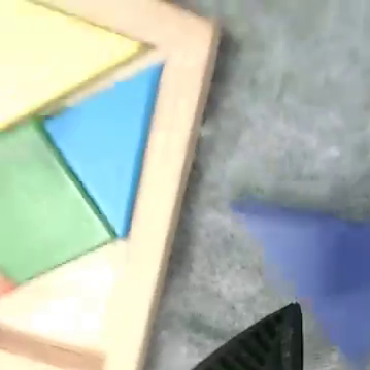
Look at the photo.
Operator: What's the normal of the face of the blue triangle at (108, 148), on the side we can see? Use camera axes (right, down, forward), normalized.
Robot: x=-0.31, y=0.27, z=-0.91
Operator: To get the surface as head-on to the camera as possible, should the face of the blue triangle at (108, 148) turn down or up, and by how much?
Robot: turn it up by 13 degrees
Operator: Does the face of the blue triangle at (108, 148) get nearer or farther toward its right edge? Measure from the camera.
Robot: nearer
